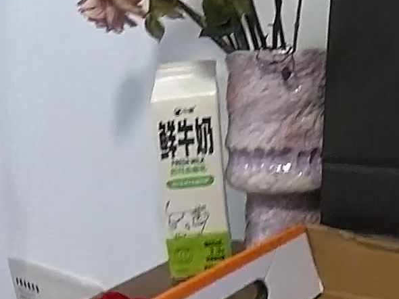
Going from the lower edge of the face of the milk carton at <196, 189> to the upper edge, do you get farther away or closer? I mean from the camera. Closer
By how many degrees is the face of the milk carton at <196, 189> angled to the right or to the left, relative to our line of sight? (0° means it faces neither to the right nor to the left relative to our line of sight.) 5° to the left
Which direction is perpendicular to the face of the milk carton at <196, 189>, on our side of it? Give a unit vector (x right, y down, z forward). (-0.07, 0.11, -0.99)
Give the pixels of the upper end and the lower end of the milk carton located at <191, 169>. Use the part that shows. <185, 61> and <203, 276>
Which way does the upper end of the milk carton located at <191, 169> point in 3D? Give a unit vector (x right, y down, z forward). (-0.09, -0.99, -0.09)
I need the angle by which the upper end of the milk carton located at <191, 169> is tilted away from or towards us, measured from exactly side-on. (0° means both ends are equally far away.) 8° towards us
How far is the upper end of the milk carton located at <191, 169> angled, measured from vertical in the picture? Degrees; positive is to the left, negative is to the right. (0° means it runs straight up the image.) 5
